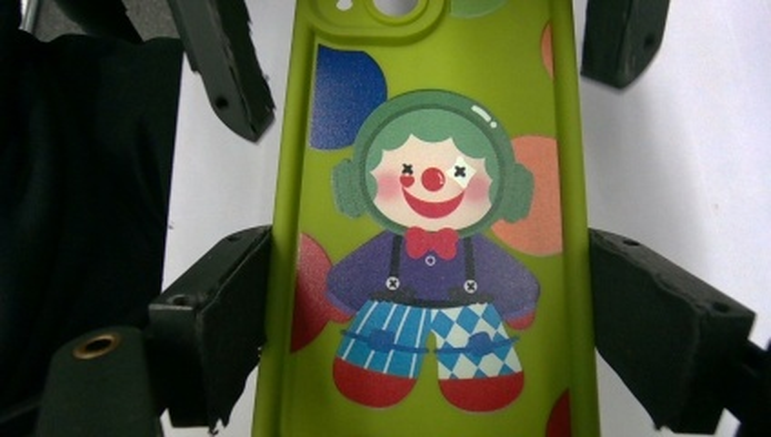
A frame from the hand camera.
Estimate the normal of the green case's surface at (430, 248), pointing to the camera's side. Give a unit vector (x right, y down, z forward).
x=-0.05, y=-0.17, z=-0.98
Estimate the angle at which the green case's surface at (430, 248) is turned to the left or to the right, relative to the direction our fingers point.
4° left
